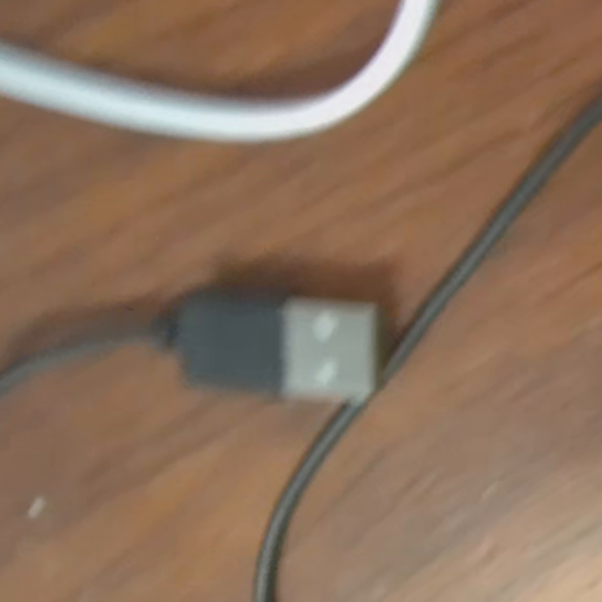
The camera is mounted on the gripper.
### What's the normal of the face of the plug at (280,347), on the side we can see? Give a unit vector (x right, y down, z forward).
x=-0.46, y=0.14, z=-0.88

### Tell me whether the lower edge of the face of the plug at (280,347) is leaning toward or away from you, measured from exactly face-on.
Away from me.

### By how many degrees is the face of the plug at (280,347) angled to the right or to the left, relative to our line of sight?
29° to the left.

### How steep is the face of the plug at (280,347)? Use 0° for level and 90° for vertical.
4°.

